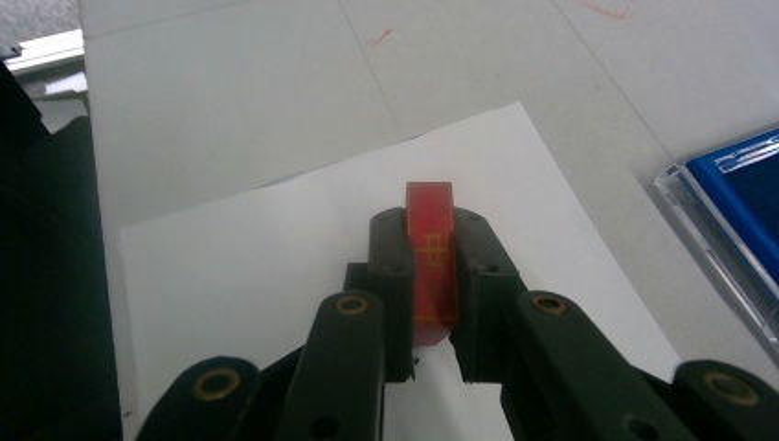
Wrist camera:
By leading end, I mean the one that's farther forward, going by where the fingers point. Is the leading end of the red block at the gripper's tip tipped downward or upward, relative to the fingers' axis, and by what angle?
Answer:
Upward by 44 degrees.
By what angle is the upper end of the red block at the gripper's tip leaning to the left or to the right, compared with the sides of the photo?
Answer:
To the left by 6 degrees.
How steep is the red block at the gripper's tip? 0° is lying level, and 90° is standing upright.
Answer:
4 degrees.
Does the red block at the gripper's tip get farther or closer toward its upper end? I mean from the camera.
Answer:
Farther.
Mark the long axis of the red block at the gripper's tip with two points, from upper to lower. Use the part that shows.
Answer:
x=425, y=181 and x=441, y=344
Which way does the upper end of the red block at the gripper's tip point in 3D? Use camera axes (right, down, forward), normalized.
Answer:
[-0.04, -0.88, 0.47]
